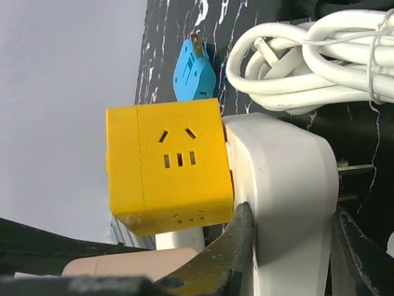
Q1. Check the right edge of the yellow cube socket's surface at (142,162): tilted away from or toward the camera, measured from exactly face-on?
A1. toward

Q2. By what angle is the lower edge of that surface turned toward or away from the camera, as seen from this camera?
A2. toward by 24 deg

